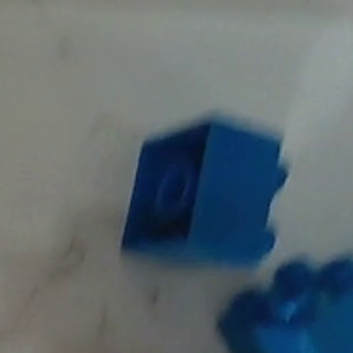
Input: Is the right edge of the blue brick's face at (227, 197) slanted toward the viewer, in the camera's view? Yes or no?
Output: No.
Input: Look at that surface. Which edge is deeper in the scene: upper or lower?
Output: Upper.
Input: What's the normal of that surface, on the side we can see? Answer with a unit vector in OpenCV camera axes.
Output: [0.52, -0.15, -0.84]
